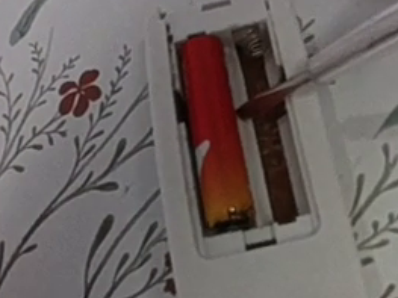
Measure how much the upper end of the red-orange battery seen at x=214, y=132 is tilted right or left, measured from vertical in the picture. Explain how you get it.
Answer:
Ends: upper x=199, y=36; lower x=232, y=228
Result: 10 deg left.
